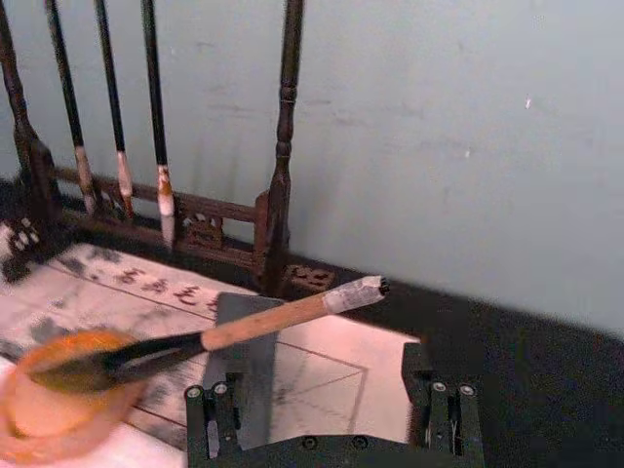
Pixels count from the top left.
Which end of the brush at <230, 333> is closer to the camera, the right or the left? Right.
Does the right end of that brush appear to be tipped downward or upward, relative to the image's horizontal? Up.
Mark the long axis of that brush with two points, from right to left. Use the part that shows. <387, 284> and <32, 394>
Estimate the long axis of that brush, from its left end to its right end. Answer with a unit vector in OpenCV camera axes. x=0.91, y=-0.33, z=-0.24
